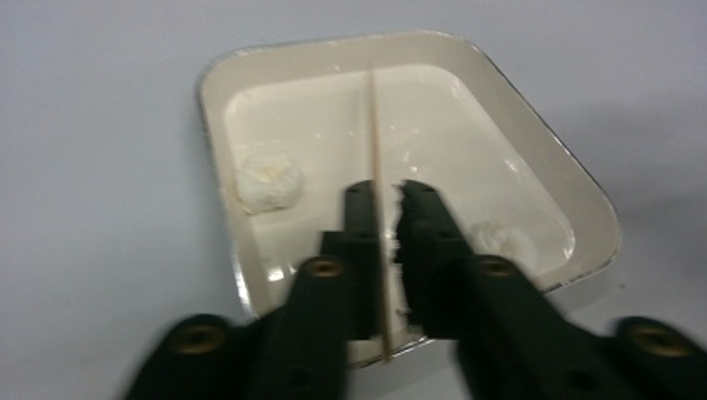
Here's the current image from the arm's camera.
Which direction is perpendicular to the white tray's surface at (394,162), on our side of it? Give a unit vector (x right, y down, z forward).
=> [0.13, -0.54, -0.83]
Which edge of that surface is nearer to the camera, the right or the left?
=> Left.
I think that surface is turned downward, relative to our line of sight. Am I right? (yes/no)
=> No.
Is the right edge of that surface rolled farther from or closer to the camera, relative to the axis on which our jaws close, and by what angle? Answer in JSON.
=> {"direction": "farther", "degrees": 8}
